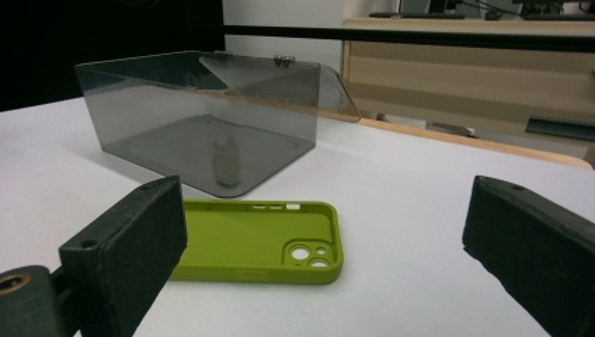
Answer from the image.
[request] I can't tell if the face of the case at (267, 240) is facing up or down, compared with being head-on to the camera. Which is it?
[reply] Up
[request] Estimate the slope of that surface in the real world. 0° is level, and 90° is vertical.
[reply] 1°
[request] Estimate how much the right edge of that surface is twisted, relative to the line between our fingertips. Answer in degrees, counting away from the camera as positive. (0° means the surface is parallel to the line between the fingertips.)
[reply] 0
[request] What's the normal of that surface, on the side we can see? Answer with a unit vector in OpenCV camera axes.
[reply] [0.00, -0.88, -0.48]
